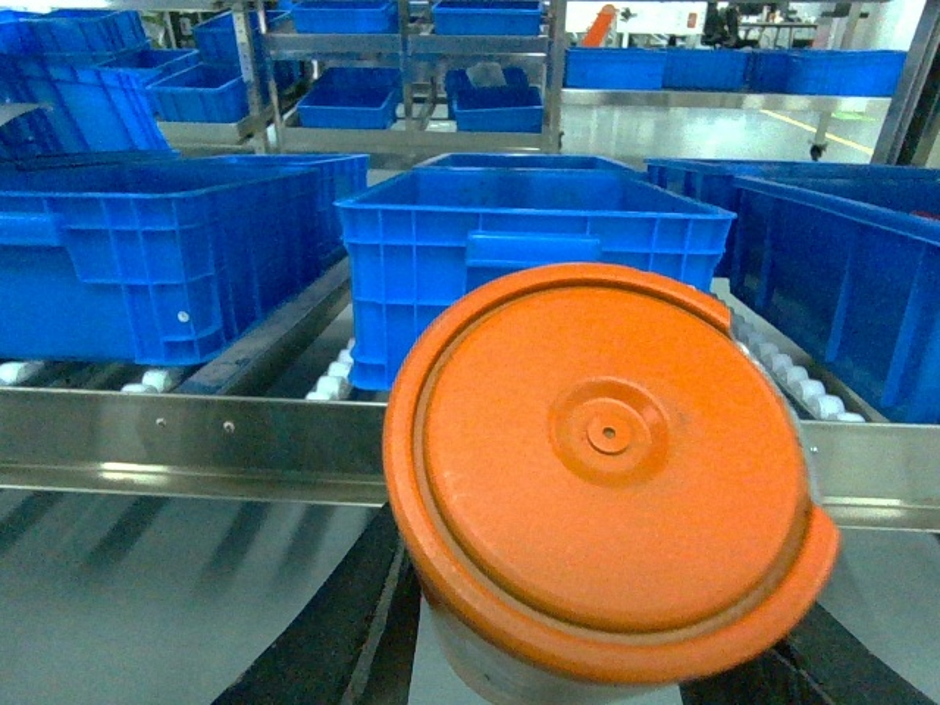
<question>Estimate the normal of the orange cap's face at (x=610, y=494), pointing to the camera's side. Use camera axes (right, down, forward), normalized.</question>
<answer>[0.01, -0.26, -0.97]</answer>
